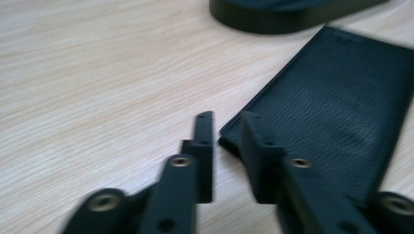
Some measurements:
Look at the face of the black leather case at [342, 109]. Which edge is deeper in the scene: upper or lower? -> Upper
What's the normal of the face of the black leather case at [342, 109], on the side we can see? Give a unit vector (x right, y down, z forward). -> [-0.10, -0.63, -0.77]
